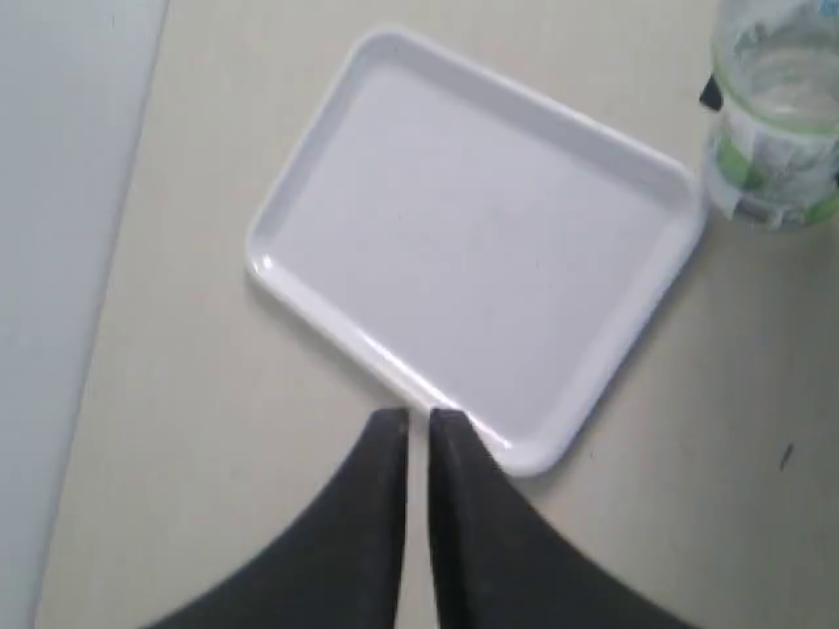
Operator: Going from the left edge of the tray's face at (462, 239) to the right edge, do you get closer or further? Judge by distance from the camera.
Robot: Closer.
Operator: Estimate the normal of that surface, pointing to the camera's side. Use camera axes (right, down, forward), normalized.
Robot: x=-0.36, y=-0.13, z=-0.92
